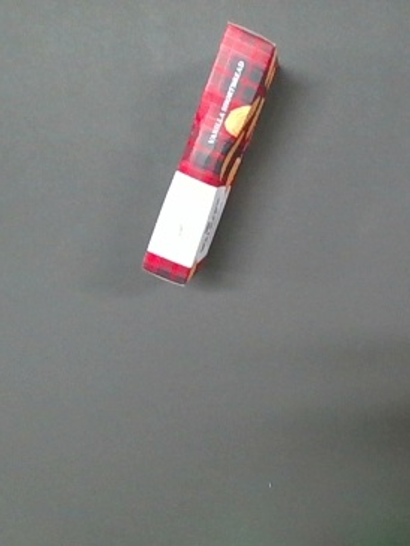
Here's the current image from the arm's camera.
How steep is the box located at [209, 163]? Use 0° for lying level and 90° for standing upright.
2 degrees.
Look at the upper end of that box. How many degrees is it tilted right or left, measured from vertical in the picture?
21 degrees right.
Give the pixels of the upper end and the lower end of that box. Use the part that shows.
[258, 35] and [165, 279]
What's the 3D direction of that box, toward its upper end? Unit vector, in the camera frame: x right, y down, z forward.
[0.37, -0.91, -0.18]
